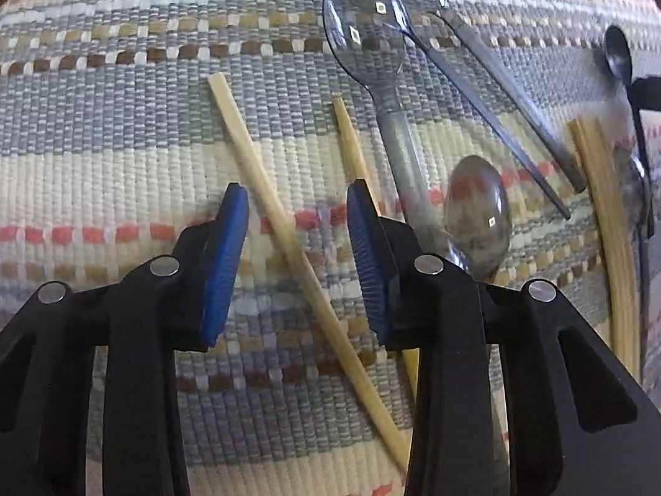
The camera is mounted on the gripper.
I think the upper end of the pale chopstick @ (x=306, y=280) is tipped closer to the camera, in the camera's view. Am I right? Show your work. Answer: Ends: upper (x=213, y=73); lower (x=414, y=472)
Axis, lower to upper (right, down, forward): [-0.43, -0.90, -0.10]
Result: yes
